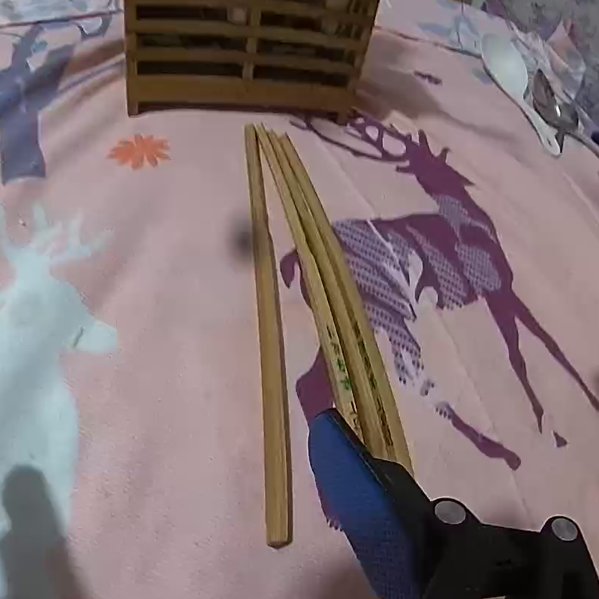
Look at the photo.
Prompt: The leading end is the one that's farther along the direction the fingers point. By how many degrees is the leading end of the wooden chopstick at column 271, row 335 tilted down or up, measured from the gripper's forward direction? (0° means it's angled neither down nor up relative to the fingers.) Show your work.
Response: Ends: upper column 246, row 125; lower column 276, row 547
Axis, lower to upper (right, down, forward): x=-0.11, y=-0.81, z=0.58
Fingers: x=-0.35, y=-0.29, z=0.89
Result: 38° up

